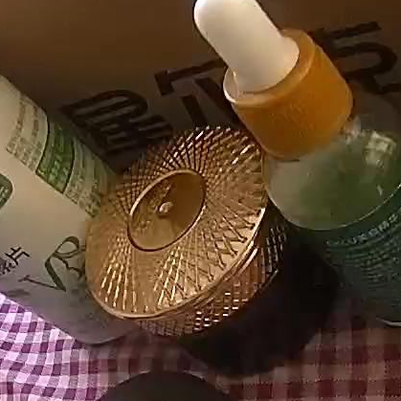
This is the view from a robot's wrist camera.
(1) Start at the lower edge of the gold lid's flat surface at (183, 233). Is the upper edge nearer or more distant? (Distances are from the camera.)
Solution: more distant
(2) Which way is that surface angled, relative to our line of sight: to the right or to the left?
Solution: to the left
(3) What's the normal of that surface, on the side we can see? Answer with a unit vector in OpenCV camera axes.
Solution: (-0.53, -0.52, -0.67)
